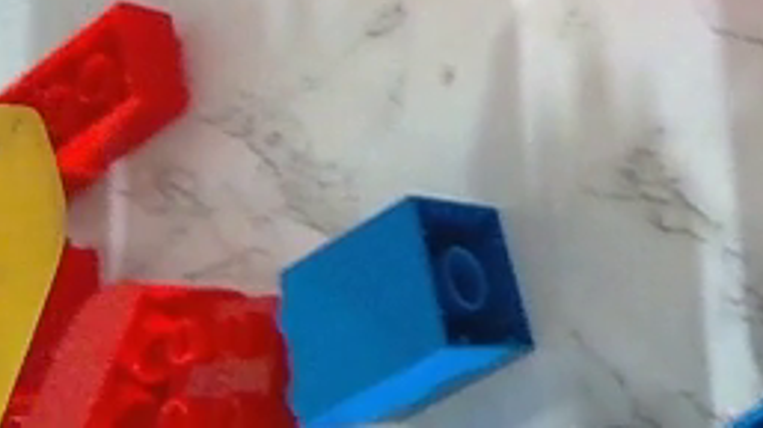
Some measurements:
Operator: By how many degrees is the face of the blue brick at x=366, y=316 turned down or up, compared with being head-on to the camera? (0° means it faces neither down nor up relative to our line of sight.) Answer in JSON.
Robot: {"direction": "up", "degrees": 4}
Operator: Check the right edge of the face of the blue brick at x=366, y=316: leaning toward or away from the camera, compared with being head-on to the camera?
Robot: toward
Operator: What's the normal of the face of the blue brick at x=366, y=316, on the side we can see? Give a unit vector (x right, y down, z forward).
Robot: [-0.65, -0.11, -0.75]
